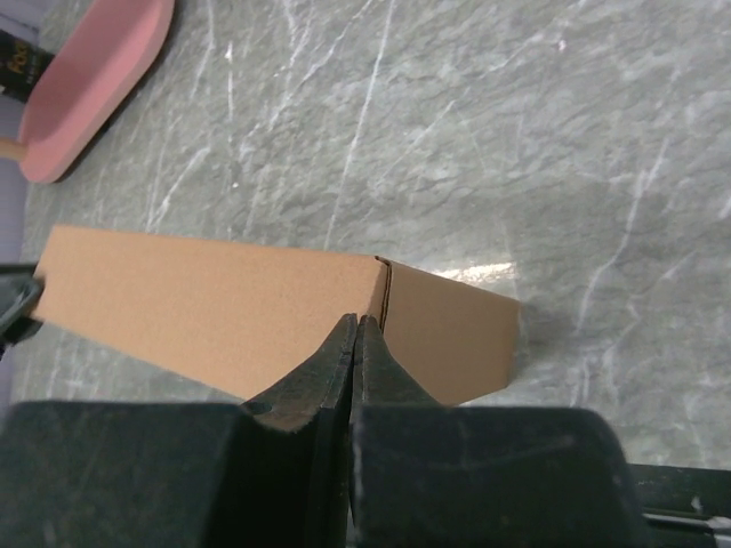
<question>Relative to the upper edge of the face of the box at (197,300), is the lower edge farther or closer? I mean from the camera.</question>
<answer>Closer.</answer>
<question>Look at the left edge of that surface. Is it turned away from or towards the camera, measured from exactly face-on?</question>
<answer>Away from the camera.</answer>
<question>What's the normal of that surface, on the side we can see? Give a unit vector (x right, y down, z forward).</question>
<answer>[-0.52, -0.24, -0.82]</answer>
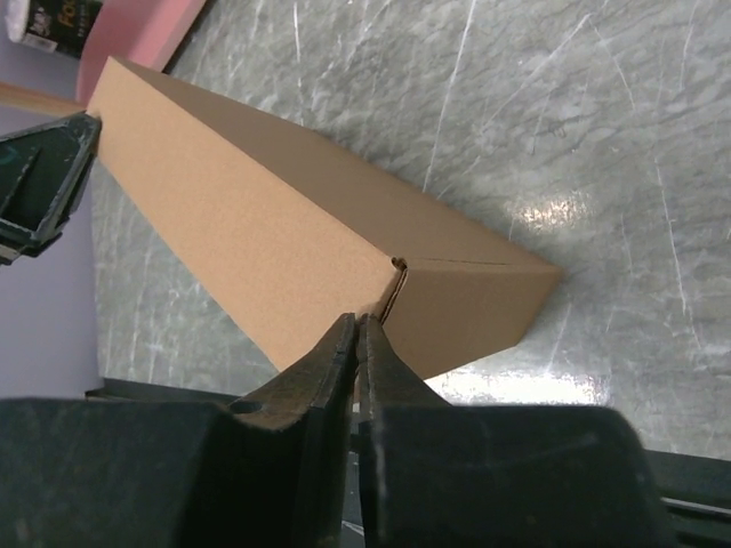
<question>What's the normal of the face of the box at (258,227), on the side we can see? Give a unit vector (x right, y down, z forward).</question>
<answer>[-0.59, -0.06, -0.80]</answer>
